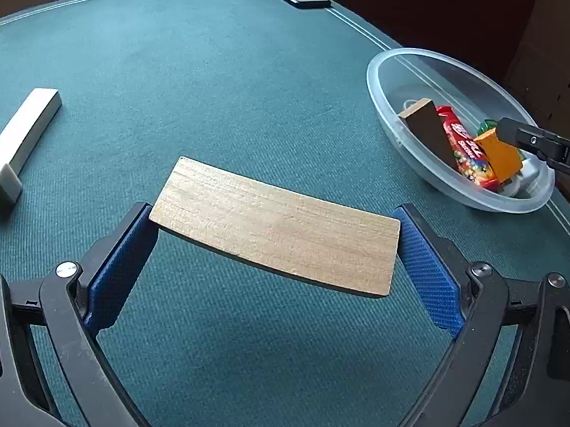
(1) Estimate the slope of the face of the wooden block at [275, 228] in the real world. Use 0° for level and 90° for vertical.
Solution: 11°
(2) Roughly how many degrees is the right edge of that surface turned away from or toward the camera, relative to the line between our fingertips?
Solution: 0°
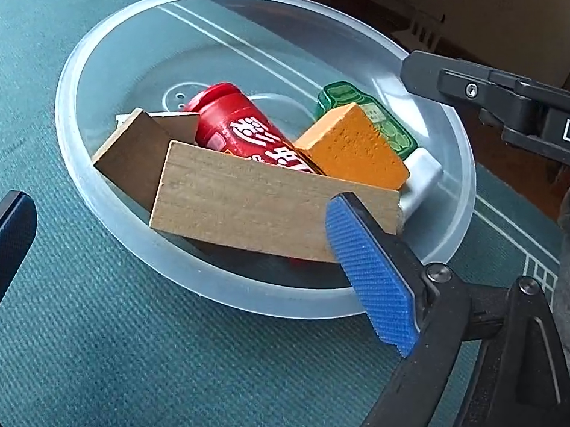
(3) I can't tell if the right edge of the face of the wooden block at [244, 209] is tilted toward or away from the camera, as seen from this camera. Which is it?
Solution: away from the camera
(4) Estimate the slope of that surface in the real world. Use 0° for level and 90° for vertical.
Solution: 27°
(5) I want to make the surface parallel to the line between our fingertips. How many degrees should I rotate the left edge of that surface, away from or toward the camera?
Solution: turn it 2° away from the camera
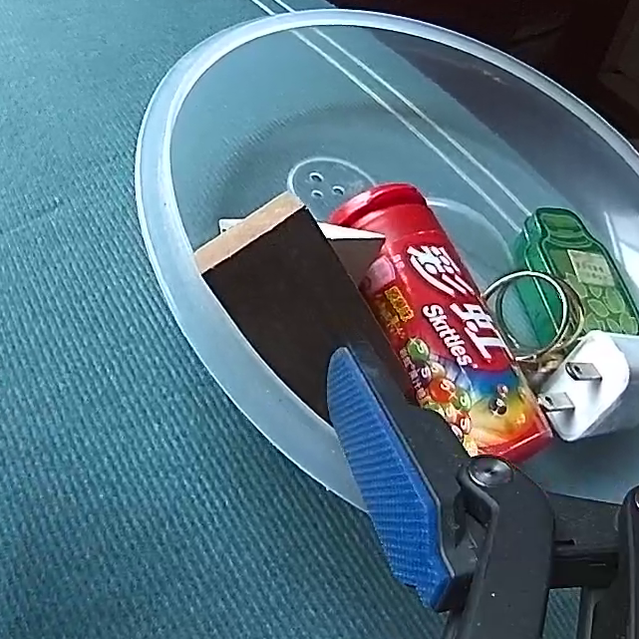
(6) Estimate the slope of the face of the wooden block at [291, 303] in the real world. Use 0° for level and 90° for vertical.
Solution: 52°
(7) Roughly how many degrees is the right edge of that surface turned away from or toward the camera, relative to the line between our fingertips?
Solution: 4° away from the camera
